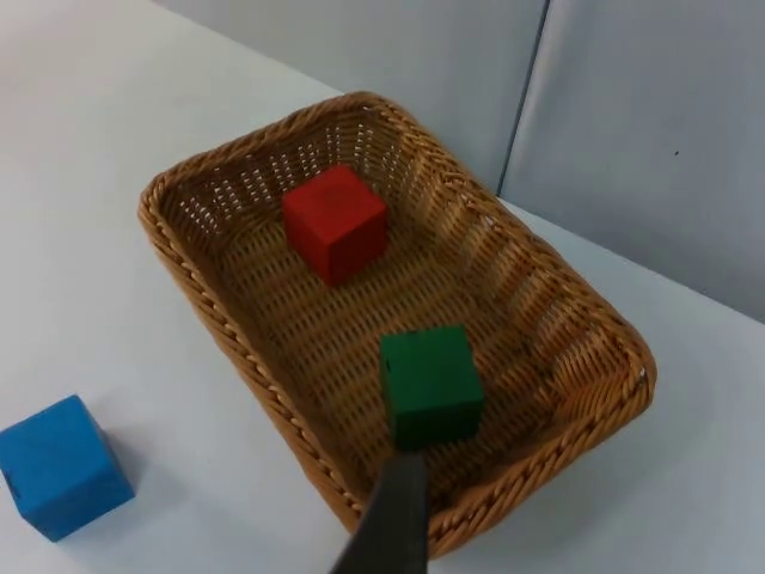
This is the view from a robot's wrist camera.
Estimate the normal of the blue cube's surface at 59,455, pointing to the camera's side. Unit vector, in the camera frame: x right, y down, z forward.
(0.05, -0.56, -0.83)
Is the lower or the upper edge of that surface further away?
upper
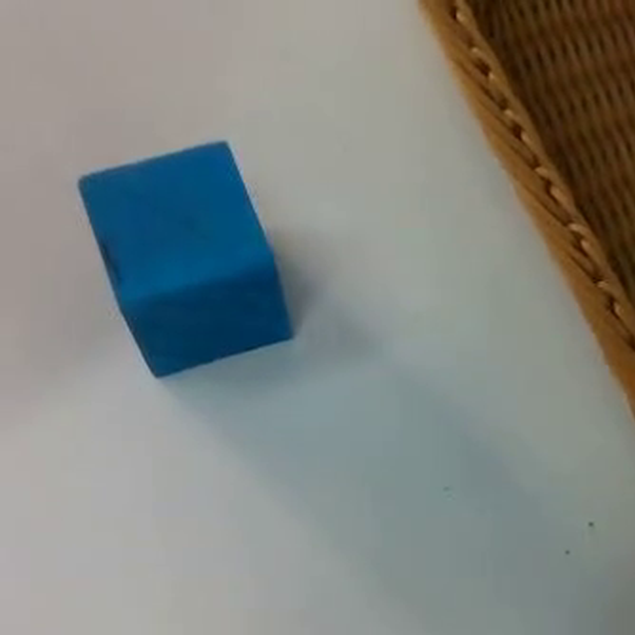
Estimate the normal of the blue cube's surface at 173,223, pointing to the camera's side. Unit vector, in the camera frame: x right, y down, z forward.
(-0.10, -0.51, -0.85)
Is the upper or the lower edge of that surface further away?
upper
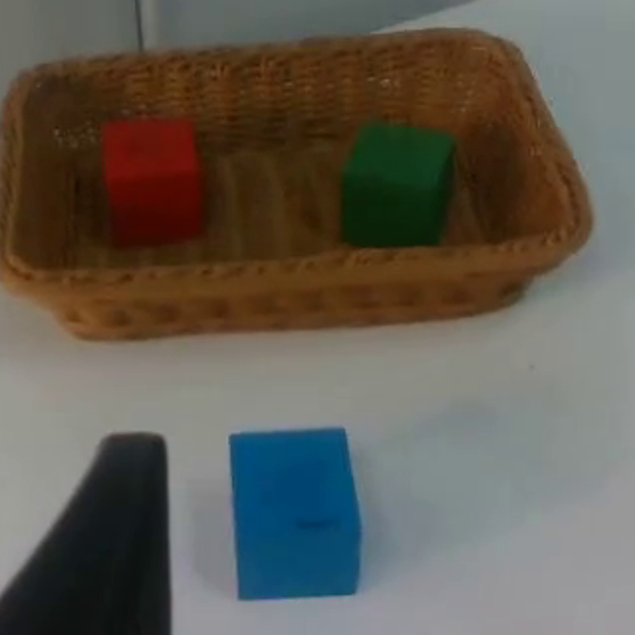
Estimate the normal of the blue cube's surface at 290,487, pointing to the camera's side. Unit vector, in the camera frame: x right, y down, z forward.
(0.03, -0.69, -0.72)
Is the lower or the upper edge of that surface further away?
upper
